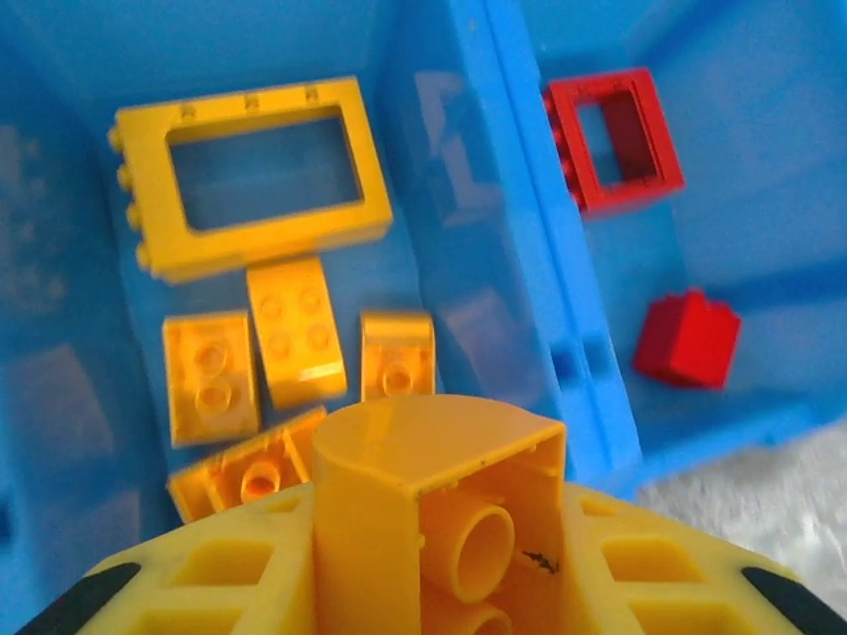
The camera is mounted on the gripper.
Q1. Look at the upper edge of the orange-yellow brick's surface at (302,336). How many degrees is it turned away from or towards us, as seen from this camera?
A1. 7° away

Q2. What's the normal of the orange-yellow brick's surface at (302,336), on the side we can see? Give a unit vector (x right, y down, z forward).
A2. x=0.20, y=-0.16, z=-0.97

